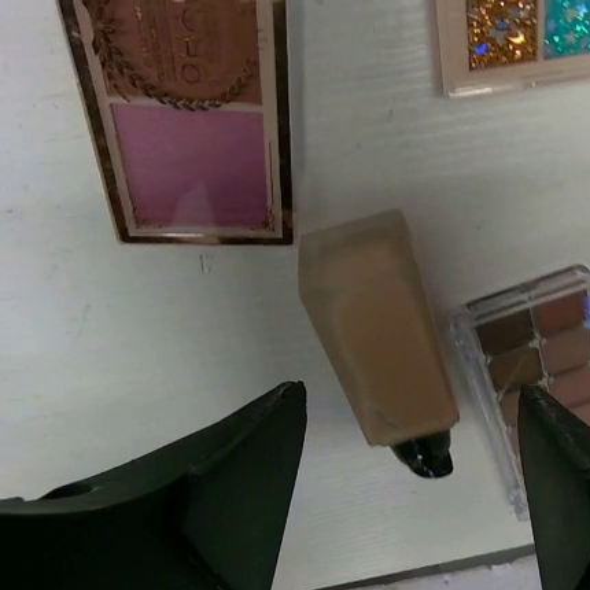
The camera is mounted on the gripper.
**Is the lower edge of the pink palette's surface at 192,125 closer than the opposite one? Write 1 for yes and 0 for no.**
0

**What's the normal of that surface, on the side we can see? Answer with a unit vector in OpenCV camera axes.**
(-0.04, 0.57, -0.82)

